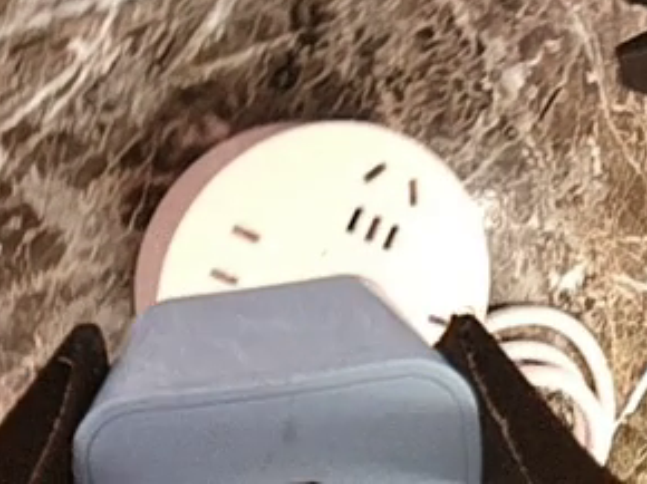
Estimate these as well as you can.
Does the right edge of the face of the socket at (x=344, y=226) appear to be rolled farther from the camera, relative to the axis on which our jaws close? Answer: yes
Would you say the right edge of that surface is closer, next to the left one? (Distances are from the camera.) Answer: no
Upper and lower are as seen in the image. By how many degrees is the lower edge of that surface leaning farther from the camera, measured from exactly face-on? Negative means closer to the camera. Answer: 7
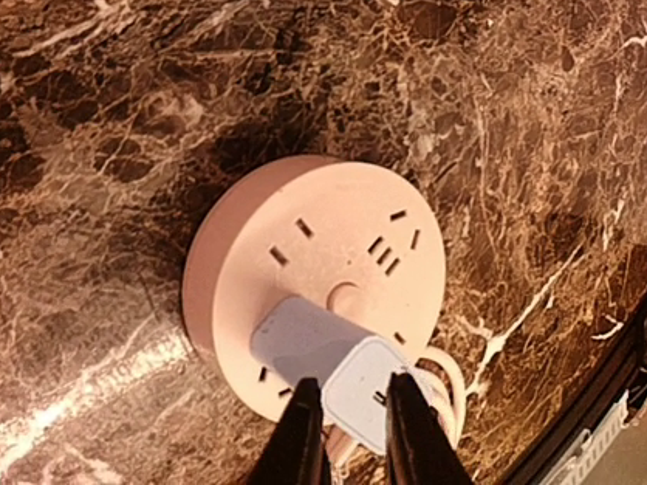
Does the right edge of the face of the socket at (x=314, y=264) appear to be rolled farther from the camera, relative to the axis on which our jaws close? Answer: yes
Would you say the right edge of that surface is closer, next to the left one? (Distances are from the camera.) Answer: no
